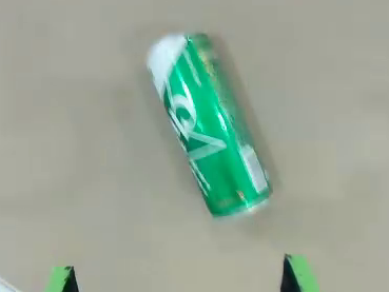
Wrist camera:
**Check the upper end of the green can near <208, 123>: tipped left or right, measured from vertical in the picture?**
left

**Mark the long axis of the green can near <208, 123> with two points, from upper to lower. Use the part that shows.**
<169, 34> and <244, 212>

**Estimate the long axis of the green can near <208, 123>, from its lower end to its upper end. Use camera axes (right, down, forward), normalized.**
x=-0.38, y=-0.92, z=-0.02

